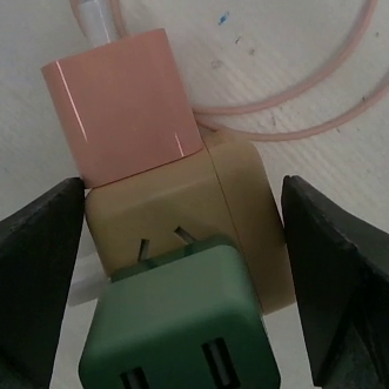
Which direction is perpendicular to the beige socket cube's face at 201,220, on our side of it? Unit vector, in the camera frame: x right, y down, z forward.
x=0.06, y=0.16, z=-0.99
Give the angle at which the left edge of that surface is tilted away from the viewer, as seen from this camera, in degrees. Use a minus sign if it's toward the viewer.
-4
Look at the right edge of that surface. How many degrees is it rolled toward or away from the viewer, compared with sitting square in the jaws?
4 degrees away from the viewer.
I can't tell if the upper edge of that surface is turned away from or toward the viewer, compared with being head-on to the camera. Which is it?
Toward the viewer.
